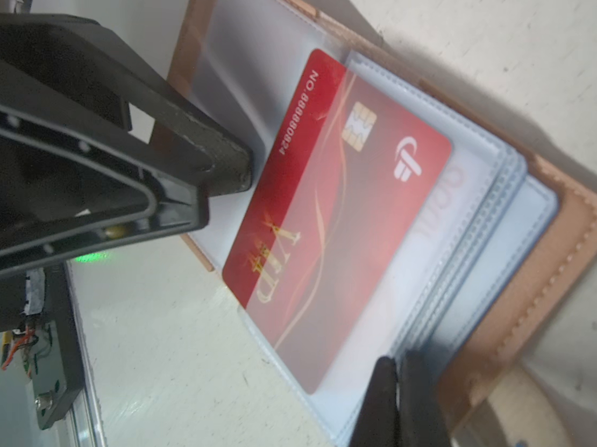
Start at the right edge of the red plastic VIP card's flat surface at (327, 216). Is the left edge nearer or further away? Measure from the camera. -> Further away
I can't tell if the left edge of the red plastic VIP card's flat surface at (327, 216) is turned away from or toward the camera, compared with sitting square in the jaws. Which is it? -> Away
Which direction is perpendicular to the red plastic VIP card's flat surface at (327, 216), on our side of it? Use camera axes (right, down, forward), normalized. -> (-0.70, 0.09, -0.71)
